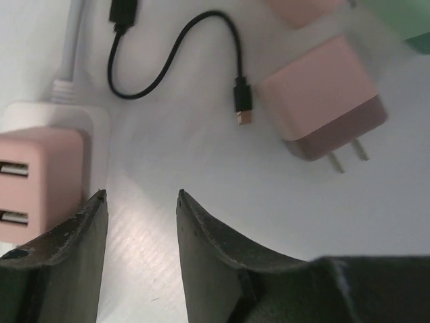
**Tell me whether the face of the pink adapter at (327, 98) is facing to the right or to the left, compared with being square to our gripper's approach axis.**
to the left

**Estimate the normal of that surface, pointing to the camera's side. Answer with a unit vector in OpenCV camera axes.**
x=0.06, y=0.14, z=-0.99

